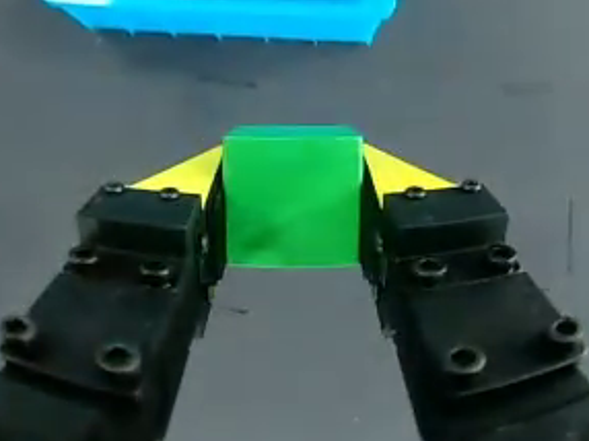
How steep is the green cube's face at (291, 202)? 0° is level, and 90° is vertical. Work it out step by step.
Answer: Normal (right, down, forward): [-0.03, 0.31, -0.95]
Up: [-0.04, 0.10, -0.99]
Result: 12 deg.
